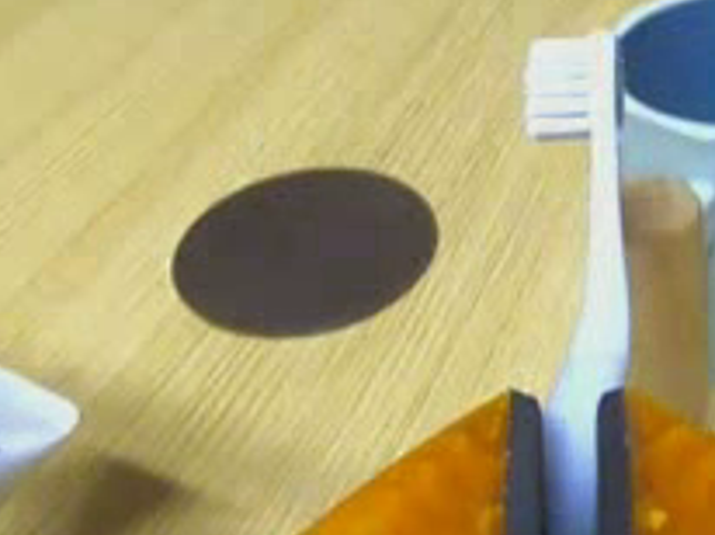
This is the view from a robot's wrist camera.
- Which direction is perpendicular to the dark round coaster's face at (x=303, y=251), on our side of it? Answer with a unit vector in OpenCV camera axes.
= [-0.23, -0.70, -0.68]
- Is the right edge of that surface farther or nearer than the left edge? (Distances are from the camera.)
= nearer
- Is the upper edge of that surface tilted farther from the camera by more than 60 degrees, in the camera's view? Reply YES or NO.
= NO
